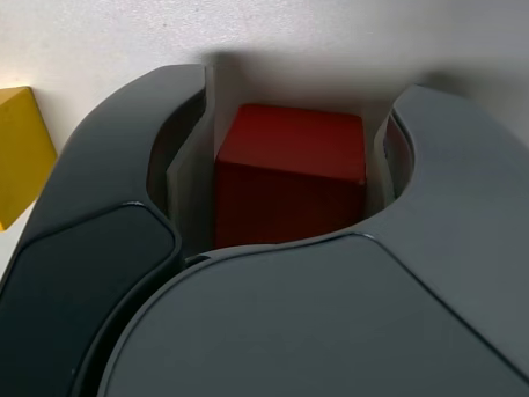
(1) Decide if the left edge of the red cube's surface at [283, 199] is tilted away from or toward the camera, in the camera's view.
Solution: away from the camera
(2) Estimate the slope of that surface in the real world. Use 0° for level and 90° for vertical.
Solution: 8 degrees
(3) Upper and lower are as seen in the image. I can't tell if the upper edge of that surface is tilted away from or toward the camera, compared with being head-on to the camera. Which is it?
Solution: toward the camera
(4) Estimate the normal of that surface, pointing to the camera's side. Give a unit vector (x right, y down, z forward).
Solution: (-0.16, 0.48, -0.86)
